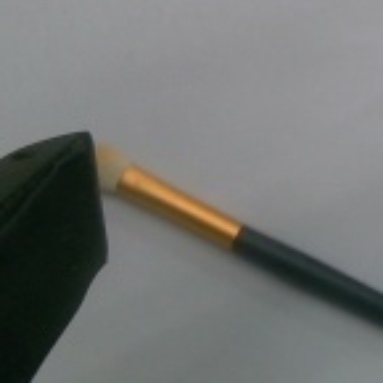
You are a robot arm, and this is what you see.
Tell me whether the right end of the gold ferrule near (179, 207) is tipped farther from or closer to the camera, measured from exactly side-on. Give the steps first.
Ends: right (236, 237); left (121, 176)
Axis, left to right (right, down, forward): (0.84, 0.45, -0.30)
Result: closer
